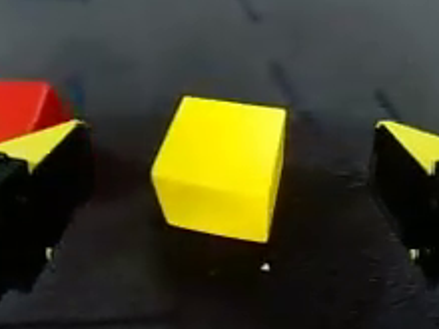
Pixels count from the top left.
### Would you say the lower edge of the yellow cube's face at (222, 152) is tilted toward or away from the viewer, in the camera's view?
Toward the viewer

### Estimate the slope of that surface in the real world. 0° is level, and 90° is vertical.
1°

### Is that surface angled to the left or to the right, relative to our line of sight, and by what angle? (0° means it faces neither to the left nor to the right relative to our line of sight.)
5° to the left

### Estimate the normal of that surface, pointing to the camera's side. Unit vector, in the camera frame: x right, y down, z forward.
[-0.08, -0.55, -0.83]

